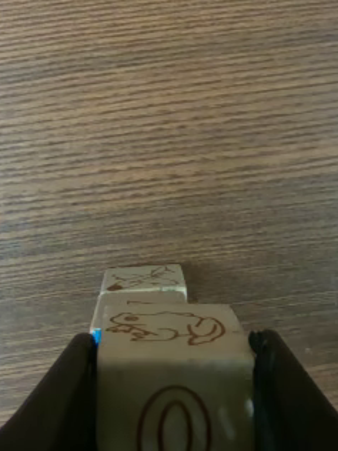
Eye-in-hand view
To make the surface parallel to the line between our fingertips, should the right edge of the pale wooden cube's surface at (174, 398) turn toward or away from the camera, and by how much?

turn it 4 degrees toward the camera

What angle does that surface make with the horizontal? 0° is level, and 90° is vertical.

11 degrees

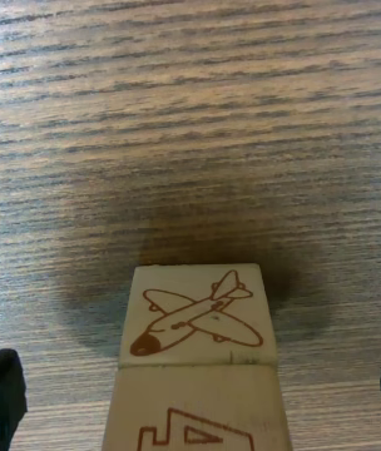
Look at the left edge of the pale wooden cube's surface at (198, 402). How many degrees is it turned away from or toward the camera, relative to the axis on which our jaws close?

1 degree toward

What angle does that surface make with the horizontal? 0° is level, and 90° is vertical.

87 degrees

